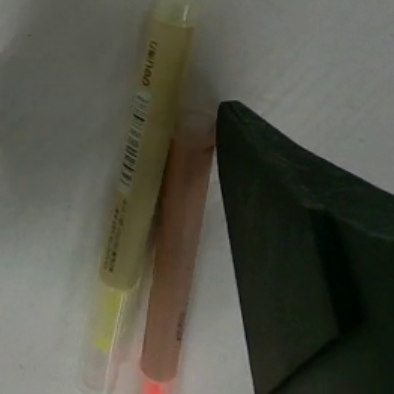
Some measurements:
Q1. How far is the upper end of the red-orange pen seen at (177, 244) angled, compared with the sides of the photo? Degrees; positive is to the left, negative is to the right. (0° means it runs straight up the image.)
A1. -8

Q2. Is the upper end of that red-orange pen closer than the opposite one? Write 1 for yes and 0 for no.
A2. 1

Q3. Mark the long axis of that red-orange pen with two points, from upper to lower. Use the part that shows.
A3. (196, 115) and (155, 389)

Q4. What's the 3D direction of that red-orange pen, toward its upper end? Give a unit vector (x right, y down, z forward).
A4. x=0.15, y=-0.87, z=-0.47

